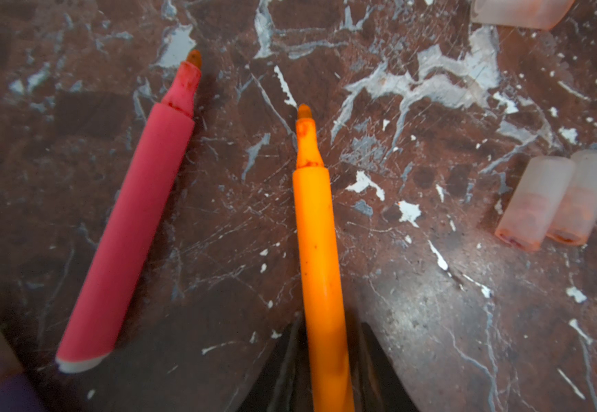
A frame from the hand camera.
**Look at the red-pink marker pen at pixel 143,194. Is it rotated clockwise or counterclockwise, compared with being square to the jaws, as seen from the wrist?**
clockwise

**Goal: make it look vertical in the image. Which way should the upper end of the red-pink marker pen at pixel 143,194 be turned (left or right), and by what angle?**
turn it left by 21 degrees

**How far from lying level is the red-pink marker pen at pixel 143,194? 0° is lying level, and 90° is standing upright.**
1 degree

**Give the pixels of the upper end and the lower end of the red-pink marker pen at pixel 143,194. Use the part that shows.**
198,51 and 75,372

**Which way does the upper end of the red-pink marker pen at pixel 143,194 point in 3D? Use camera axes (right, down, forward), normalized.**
x=0.33, y=-0.94, z=0.03

